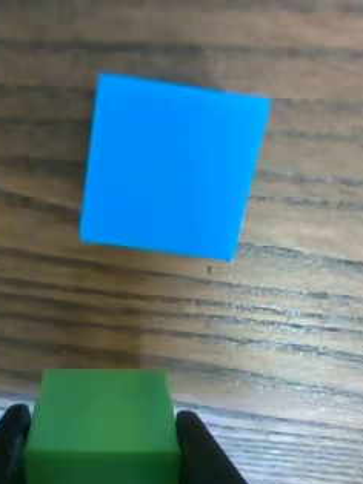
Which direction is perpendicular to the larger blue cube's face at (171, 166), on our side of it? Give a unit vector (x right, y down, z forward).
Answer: (0.09, 0.25, -0.96)
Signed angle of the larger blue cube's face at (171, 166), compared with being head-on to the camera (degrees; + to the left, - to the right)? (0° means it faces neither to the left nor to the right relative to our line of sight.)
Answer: -4
